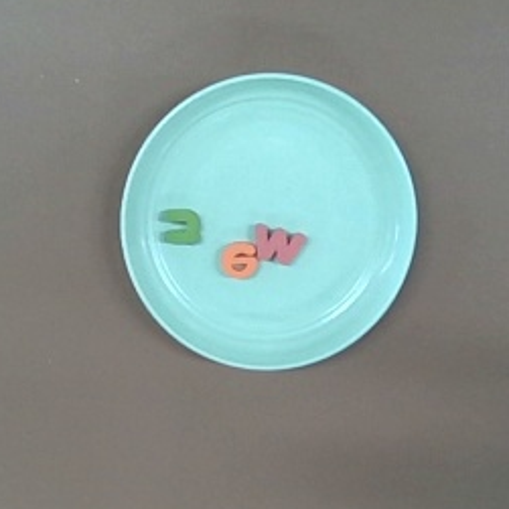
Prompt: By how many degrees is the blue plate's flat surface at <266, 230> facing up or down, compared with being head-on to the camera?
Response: Down by 8°

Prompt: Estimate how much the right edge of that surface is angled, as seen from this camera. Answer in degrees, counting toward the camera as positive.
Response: -2

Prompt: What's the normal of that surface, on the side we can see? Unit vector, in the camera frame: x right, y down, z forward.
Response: (0.02, 0.16, -0.99)

